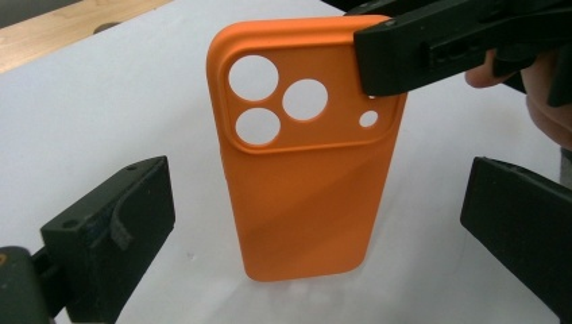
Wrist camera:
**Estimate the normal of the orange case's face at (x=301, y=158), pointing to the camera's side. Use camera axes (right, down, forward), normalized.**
[0.13, 0.62, -0.77]

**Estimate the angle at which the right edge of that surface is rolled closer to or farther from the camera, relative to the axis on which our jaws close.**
Farther by 8°

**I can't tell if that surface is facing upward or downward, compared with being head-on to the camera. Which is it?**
Down

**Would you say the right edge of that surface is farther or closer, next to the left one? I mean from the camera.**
Farther

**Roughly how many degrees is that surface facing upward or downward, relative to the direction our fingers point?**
Down by 20°

